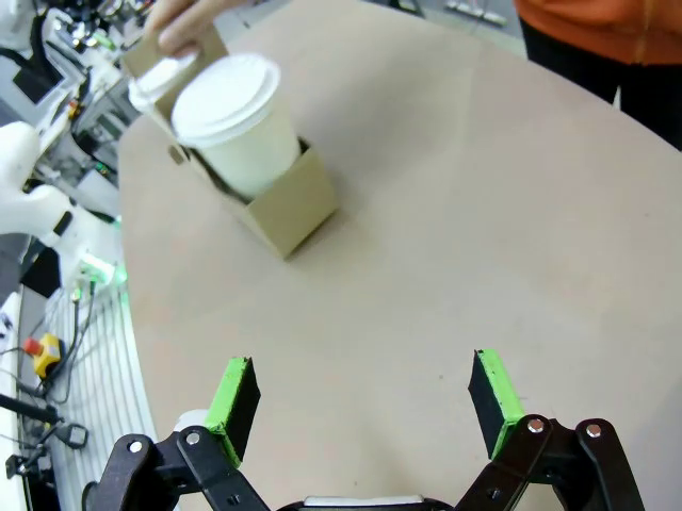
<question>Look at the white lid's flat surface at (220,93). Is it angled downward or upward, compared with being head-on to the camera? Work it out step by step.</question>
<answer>Normal (right, down, forward): [-0.20, -0.33, -0.92]
Result: upward</answer>
